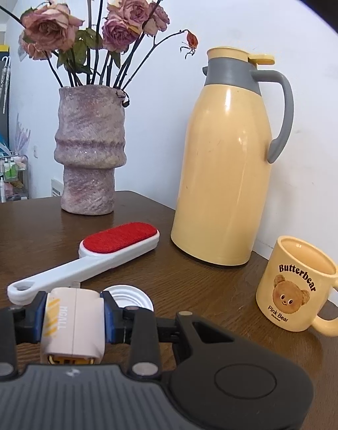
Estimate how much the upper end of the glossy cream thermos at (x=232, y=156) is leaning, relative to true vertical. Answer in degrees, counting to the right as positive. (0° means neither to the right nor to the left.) 0
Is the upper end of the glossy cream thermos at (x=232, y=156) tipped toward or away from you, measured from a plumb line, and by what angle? 8° away from me.
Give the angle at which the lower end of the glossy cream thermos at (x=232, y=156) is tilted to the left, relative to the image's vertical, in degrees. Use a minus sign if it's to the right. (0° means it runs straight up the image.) 8
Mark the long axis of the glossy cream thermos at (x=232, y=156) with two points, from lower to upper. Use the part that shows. (x=207, y=263) and (x=237, y=47)
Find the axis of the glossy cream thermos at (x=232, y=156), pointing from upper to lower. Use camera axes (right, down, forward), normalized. x=-0.21, y=0.96, z=0.20
